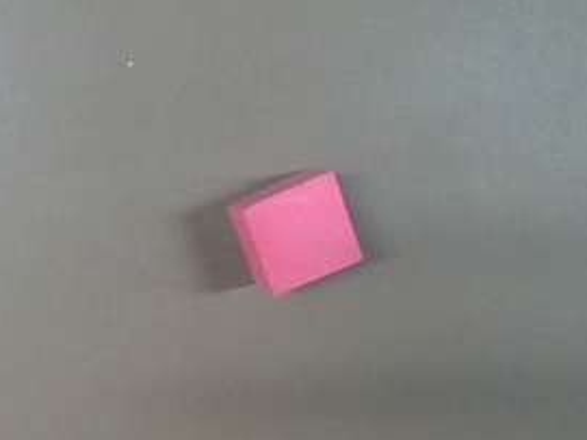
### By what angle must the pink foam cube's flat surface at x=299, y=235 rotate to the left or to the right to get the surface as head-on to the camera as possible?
Turn it to the left by 12°.

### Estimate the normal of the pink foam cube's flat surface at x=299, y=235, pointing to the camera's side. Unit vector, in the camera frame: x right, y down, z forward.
x=0.21, y=0.05, z=-0.98

